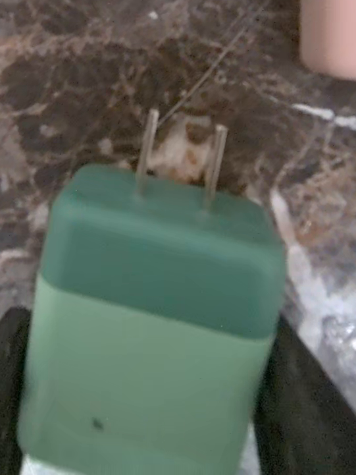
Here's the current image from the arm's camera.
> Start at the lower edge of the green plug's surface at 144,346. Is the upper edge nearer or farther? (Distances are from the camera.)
nearer
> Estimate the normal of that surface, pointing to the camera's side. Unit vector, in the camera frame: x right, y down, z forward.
[0.02, 0.38, -0.92]
